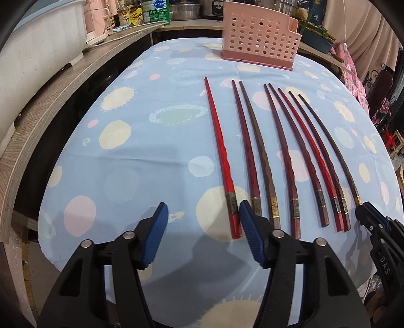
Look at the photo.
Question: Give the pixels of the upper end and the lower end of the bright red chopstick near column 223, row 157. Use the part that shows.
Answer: column 205, row 77 and column 237, row 238

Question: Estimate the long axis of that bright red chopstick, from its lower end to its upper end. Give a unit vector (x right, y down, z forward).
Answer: x=-0.10, y=-0.86, z=0.51

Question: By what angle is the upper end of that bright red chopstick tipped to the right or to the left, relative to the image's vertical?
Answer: to the left by 11°

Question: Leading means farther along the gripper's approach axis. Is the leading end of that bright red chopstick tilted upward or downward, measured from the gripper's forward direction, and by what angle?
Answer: upward by 44°

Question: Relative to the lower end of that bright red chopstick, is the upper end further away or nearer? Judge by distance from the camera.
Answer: further away

